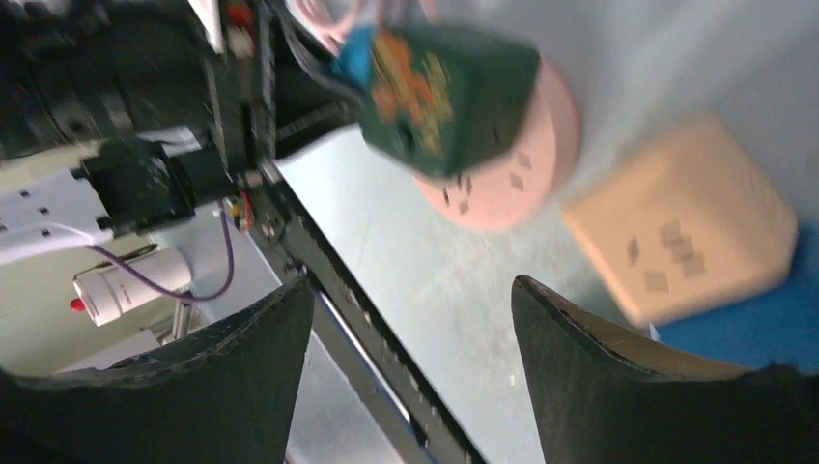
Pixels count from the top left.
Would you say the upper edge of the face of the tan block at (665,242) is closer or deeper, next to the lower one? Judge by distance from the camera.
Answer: closer
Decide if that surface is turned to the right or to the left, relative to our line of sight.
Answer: left
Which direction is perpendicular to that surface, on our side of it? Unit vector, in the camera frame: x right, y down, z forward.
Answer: x=-0.68, y=0.32, z=-0.66
